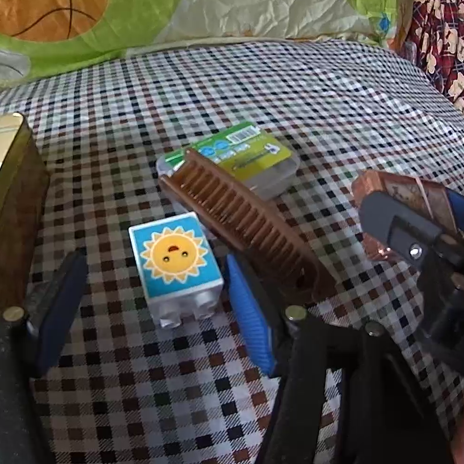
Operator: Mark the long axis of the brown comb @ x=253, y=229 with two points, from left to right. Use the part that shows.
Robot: x=175, y=159 and x=328, y=301
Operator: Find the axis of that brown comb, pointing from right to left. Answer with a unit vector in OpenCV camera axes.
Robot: x=-0.74, y=-0.68, z=-0.02
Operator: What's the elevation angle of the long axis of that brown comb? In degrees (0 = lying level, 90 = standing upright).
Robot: 17°
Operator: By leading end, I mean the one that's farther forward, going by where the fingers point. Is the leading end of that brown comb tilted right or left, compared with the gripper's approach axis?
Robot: Left
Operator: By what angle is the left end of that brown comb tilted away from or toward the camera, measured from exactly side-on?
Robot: Toward by 4°
